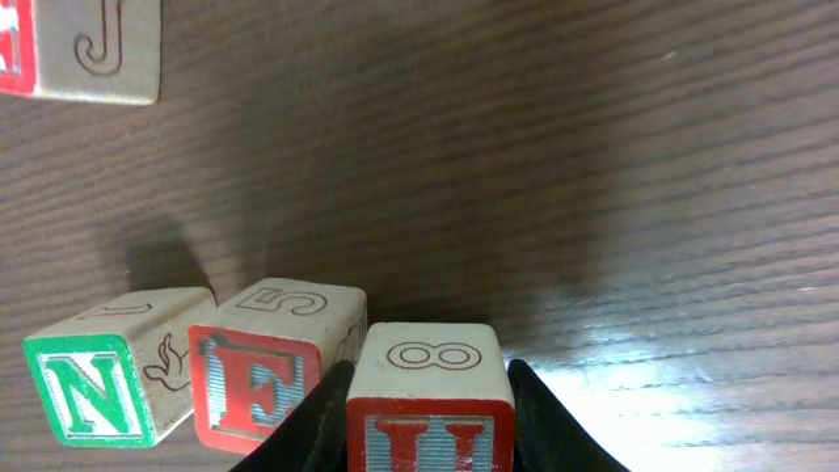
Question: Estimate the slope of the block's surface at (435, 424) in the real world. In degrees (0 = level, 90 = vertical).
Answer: 10°

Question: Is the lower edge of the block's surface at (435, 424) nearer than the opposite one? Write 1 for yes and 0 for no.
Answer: 0

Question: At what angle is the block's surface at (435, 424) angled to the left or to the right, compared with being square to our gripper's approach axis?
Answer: To the left by 2°

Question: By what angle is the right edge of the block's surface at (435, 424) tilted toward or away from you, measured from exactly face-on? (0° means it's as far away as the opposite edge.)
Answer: 0°

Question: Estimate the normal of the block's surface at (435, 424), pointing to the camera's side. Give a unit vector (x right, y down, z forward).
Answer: (-0.04, 0.17, -0.98)

